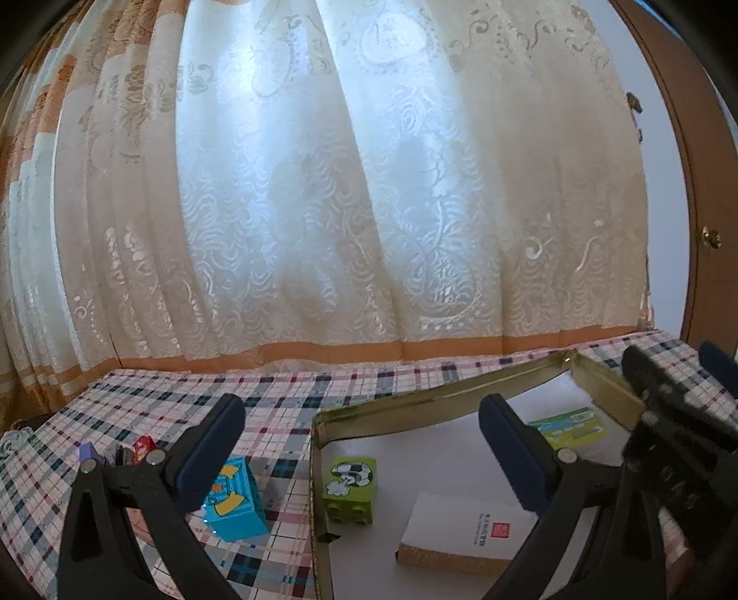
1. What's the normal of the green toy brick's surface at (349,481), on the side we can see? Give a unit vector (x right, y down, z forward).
(-0.07, -0.95, -0.29)
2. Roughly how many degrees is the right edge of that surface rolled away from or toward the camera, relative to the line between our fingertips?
5 deg toward
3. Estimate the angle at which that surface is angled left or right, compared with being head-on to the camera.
7 deg left
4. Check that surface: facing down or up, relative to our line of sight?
Up
